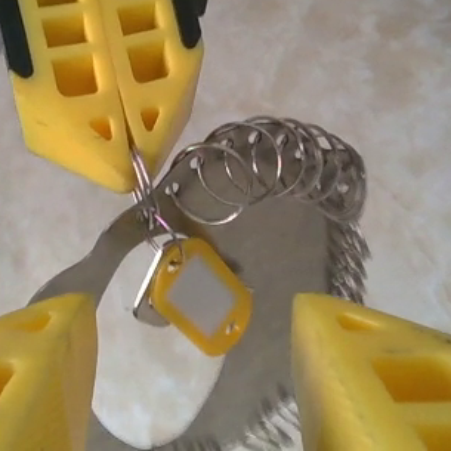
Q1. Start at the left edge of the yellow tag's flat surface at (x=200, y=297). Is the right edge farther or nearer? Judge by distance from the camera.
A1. Farther.

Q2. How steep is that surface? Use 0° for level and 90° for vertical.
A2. 77 deg.

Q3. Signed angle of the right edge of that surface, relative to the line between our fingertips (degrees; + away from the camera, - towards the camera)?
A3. 34

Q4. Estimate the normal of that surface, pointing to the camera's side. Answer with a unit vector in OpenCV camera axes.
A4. [0.61, 0.33, -0.72]

